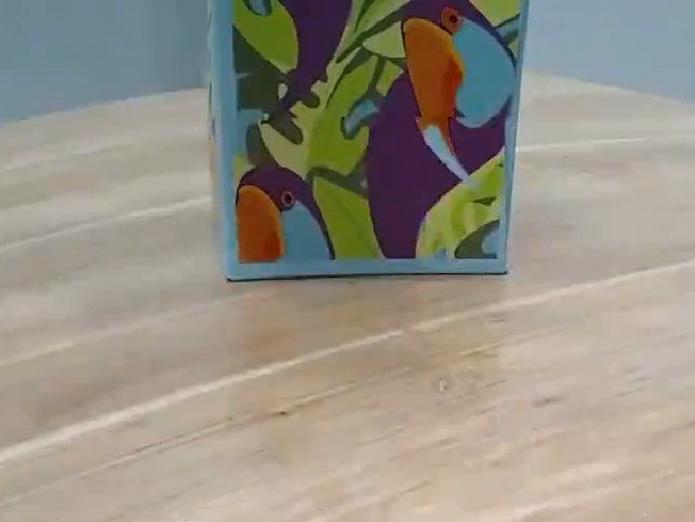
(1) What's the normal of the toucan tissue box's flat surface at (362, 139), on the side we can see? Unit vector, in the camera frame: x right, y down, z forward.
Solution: [0.11, 0.27, -0.96]
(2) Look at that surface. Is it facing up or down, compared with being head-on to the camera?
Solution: down
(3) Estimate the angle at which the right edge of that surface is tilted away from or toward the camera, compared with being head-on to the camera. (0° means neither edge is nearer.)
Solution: away from the camera by 7 deg
